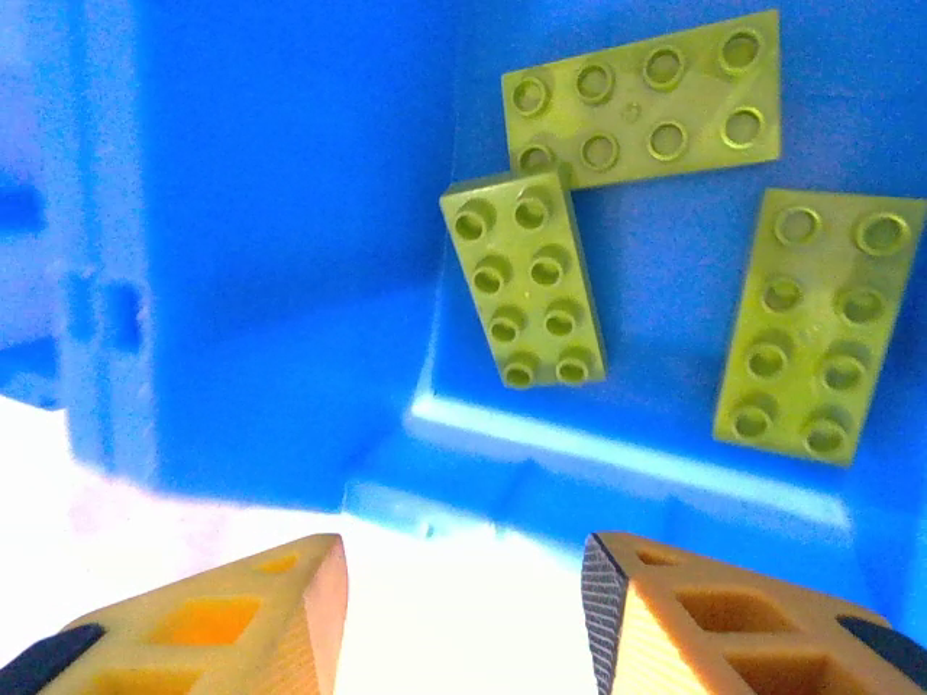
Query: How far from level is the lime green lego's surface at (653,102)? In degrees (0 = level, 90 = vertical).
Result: 2 degrees
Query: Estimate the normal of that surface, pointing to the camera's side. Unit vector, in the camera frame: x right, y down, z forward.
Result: [-0.36, 0.28, -0.89]
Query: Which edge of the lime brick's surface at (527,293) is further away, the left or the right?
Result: Left
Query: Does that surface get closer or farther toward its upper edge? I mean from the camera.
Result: Closer
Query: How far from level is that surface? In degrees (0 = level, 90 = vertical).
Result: 17 degrees
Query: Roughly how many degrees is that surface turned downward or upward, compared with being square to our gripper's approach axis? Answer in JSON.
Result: {"direction": "down", "degrees": 7}
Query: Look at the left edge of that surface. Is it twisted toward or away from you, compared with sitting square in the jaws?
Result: Away
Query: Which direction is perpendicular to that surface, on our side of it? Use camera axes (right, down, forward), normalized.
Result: [-0.30, 0.52, -0.80]
